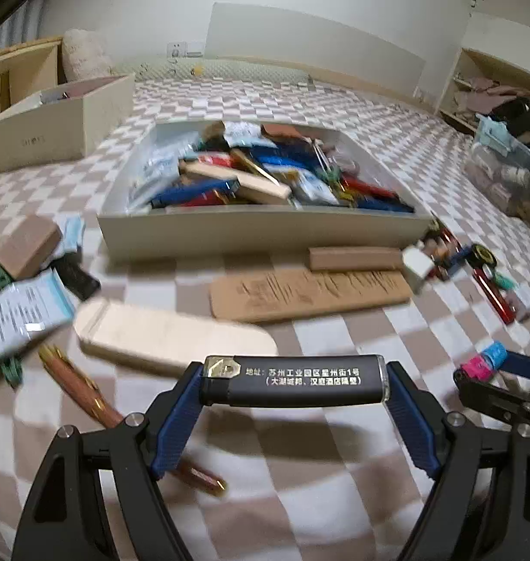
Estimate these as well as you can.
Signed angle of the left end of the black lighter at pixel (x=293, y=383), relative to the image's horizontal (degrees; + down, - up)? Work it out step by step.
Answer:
Ends: left (x=199, y=381); right (x=387, y=377)
Result: 1
